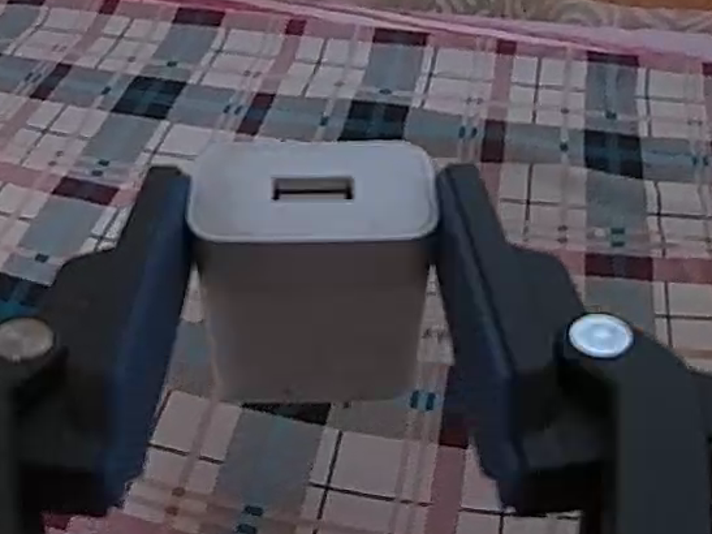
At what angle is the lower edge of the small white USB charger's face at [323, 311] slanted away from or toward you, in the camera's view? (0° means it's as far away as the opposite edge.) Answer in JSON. {"direction": "away", "degrees": 53}
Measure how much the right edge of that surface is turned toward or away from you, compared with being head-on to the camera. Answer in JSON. {"direction": "away", "degrees": 1}
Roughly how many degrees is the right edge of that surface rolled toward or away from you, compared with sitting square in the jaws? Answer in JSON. {"direction": "none", "degrees": 0}
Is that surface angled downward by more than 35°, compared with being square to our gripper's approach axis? No
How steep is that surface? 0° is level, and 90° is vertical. 90°
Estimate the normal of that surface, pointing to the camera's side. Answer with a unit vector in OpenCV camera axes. (0.04, 0.76, -0.65)
